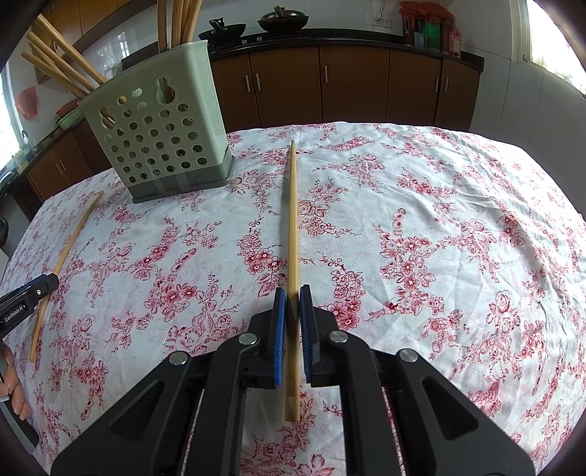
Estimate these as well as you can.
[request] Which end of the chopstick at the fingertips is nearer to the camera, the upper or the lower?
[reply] lower
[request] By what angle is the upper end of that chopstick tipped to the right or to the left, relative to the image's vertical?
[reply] 0 degrees
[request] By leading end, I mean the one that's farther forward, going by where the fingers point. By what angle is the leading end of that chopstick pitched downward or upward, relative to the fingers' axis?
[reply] 33 degrees up
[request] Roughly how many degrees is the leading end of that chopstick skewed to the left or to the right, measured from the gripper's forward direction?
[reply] 0 degrees
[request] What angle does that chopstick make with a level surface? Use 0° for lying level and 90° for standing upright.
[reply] 1 degree
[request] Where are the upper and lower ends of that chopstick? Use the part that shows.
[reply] (293, 140) and (292, 421)
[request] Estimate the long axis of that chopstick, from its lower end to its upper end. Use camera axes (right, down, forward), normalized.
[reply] (0.00, -0.74, 0.67)
